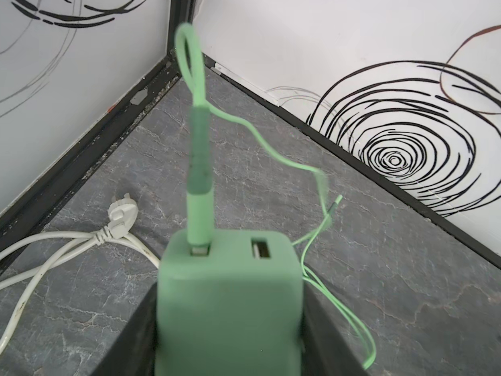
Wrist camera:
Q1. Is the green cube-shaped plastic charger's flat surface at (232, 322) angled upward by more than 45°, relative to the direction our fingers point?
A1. No

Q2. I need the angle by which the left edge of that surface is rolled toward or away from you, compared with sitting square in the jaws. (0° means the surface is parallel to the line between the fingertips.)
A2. 0°

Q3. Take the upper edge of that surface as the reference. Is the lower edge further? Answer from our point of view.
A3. Yes

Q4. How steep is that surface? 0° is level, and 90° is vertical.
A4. 38°

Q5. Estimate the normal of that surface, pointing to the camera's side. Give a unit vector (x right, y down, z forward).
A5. (0.08, 0.26, -0.96)

